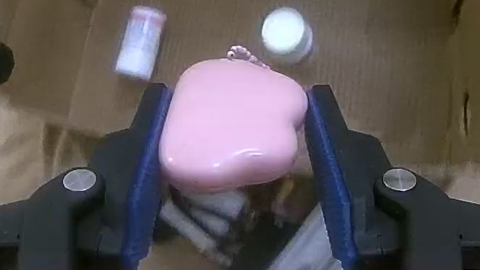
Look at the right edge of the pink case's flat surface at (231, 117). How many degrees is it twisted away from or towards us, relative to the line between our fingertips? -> 1° away from us.
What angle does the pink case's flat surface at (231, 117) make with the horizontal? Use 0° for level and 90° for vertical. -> 44°.
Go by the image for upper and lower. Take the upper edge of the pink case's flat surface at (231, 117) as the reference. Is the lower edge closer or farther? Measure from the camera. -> Closer.
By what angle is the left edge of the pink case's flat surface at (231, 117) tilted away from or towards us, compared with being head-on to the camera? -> 0°.
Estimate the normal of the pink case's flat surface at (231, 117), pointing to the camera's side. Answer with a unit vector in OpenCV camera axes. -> [0.01, -0.74, -0.67]
